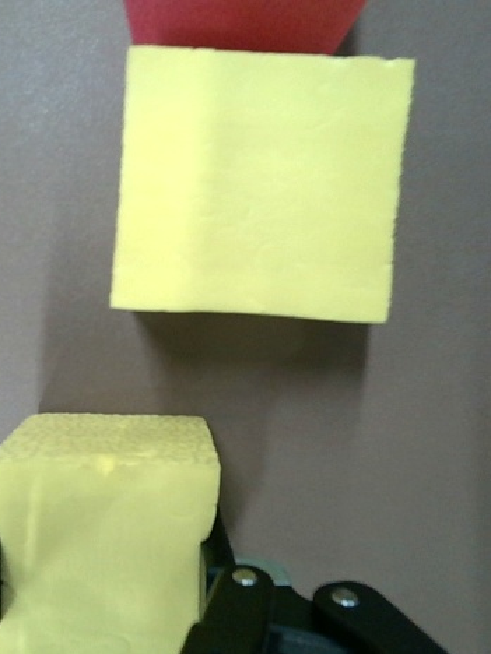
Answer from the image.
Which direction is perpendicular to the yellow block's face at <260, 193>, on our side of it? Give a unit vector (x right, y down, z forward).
x=0.14, y=0.09, z=-0.99
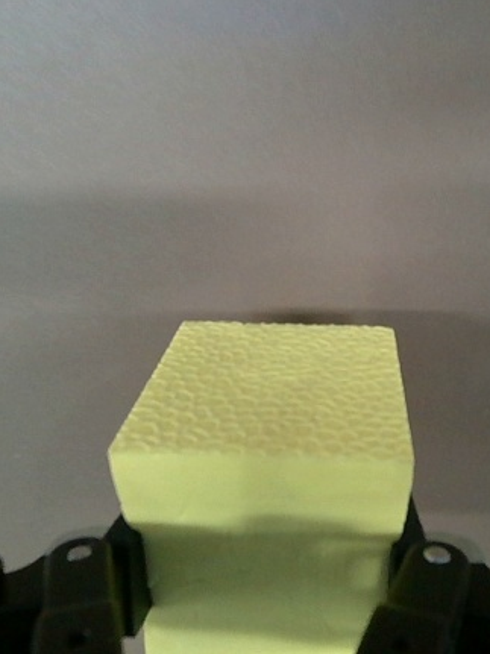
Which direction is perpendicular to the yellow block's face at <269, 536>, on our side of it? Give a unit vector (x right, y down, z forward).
x=-0.16, y=0.44, z=-0.88
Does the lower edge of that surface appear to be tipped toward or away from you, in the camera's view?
Away
